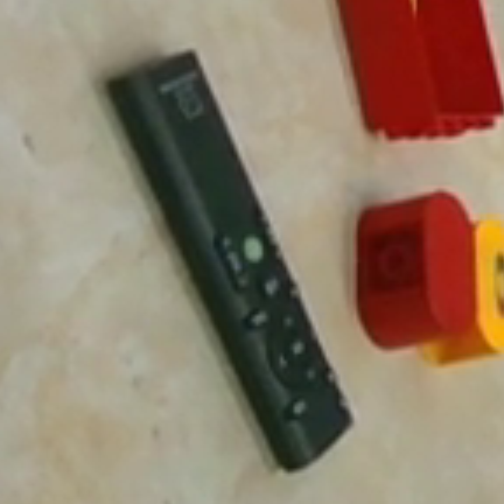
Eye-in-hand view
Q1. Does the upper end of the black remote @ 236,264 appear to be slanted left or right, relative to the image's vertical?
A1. Left.

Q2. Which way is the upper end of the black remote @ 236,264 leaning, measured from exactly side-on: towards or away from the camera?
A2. Towards.

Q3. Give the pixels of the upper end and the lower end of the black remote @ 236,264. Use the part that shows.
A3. 146,64 and 324,458

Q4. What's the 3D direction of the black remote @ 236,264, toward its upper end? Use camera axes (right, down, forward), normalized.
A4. x=-0.37, y=-0.90, z=-0.21

